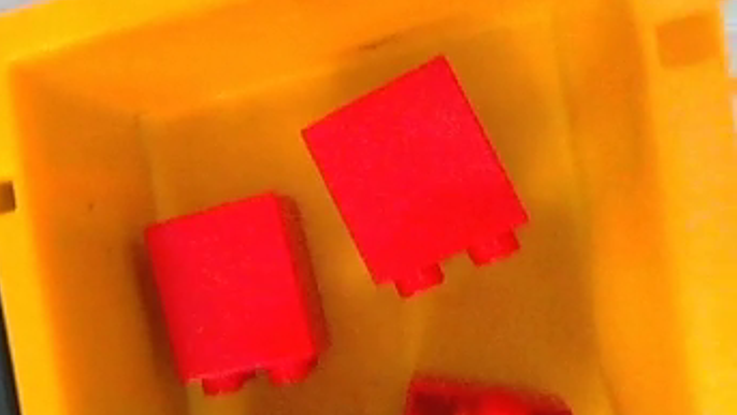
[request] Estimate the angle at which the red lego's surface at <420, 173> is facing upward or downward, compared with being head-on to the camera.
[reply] upward by 4 degrees
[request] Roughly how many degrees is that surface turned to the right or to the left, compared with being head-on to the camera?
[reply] to the left by 1 degree
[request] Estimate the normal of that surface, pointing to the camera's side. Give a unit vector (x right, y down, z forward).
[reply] x=-0.07, y=-0.04, z=-1.00
